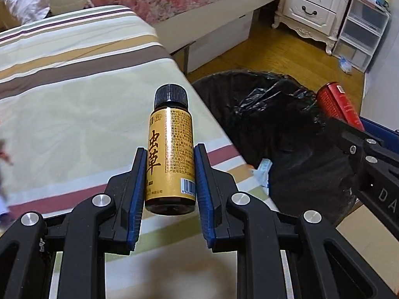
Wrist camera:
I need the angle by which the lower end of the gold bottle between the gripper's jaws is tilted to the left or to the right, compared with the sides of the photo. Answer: left by 1 deg
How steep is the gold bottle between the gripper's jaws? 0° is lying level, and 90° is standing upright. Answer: 5 deg
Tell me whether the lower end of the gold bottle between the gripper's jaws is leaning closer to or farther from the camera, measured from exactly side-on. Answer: closer
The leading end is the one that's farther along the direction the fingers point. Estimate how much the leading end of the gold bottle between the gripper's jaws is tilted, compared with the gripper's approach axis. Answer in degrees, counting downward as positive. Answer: -33
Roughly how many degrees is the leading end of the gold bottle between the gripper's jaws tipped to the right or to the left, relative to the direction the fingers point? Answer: right by 1 deg
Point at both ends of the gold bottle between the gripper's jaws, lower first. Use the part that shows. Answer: (169, 215) and (171, 84)
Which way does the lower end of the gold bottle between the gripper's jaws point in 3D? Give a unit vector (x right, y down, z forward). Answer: x=0.06, y=0.88, z=-0.48
